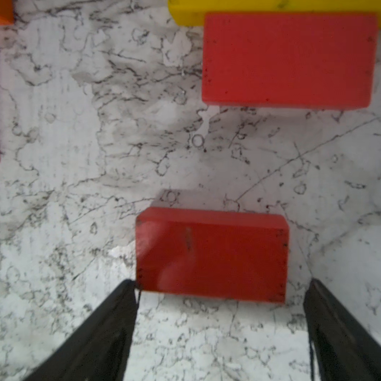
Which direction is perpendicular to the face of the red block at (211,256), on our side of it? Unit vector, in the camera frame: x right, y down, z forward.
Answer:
x=-0.20, y=0.22, z=-0.95
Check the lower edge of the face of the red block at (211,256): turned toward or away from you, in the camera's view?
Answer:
away
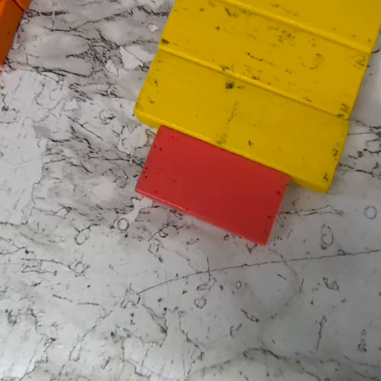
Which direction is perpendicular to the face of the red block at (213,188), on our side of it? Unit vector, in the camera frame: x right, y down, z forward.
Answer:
x=-0.13, y=-0.17, z=-0.98
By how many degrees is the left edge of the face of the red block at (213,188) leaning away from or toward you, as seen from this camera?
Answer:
away by 5 degrees
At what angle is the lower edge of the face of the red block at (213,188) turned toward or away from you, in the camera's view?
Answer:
toward by 10 degrees
